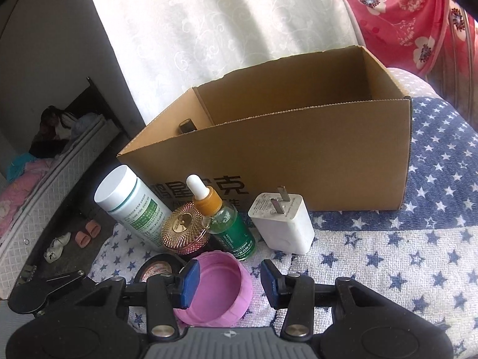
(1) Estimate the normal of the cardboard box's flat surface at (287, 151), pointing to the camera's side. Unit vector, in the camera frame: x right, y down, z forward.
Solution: (-0.30, 0.70, -0.65)
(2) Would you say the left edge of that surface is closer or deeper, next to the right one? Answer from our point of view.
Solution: deeper
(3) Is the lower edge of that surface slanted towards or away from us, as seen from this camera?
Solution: away
